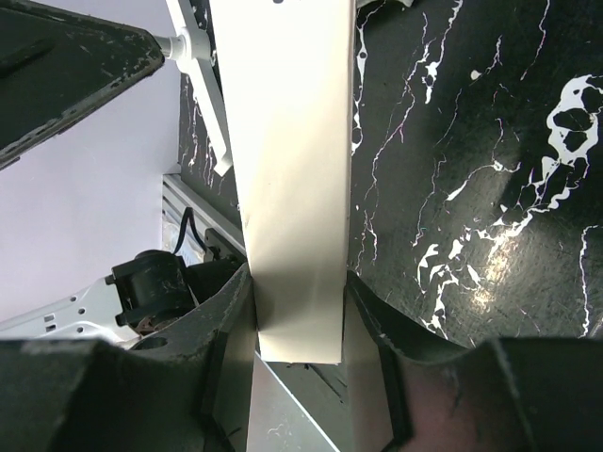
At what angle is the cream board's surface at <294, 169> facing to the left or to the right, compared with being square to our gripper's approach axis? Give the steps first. Normal (right, down, forward): x=-0.06, y=0.50, z=-0.86
Fingers: x=0.00, y=-0.76, z=0.65
Result: 3 degrees left
